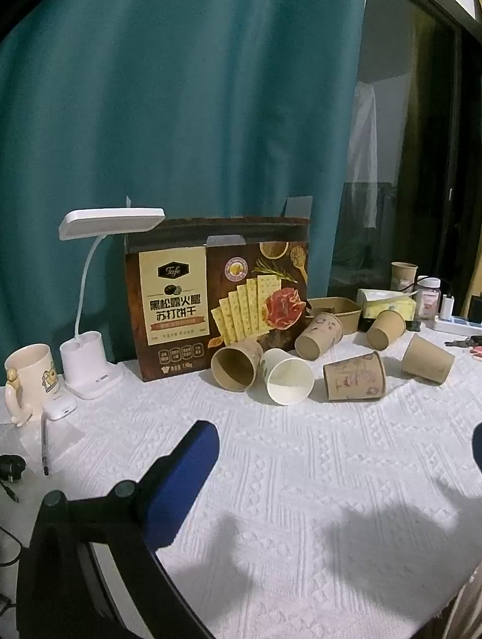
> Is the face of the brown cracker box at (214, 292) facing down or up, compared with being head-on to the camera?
Down.
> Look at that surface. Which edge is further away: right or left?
Right.
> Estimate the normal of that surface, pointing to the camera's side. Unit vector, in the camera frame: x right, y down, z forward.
(0.34, 0.29, -0.89)
